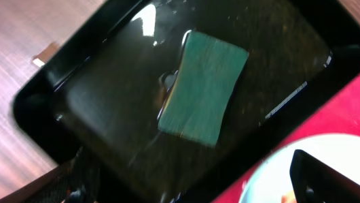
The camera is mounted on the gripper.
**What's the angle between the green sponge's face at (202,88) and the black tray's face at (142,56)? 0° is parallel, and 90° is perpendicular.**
4 deg

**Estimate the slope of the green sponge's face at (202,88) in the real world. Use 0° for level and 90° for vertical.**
4 deg

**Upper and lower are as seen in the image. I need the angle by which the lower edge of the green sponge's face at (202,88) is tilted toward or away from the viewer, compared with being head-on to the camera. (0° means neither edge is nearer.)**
8 deg away

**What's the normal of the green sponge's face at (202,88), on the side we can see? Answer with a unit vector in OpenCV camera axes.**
x=-0.14, y=0.19, z=-0.97

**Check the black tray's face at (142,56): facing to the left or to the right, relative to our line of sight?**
left

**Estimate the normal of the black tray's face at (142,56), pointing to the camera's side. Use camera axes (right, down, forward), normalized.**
x=-0.07, y=0.17, z=-0.98

